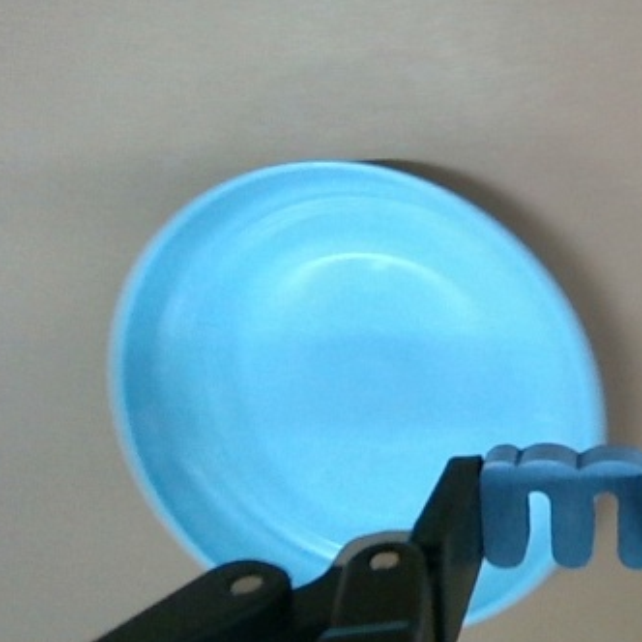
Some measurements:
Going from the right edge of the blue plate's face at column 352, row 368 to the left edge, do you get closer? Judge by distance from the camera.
no
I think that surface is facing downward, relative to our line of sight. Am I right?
yes
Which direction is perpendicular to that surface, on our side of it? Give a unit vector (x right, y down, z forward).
[-0.46, 0.30, -0.84]
